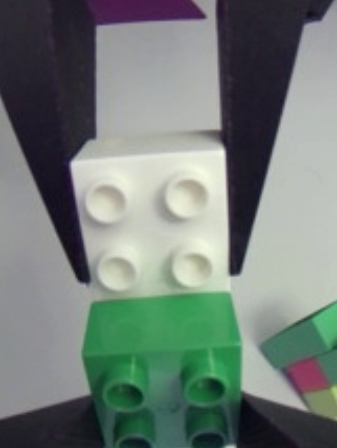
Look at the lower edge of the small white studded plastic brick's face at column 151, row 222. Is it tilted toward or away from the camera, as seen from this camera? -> away
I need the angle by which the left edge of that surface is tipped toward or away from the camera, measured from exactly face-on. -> 5 degrees away
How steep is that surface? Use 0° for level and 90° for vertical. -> 62 degrees
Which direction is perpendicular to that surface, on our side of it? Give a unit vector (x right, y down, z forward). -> (-0.05, 0.29, -0.96)
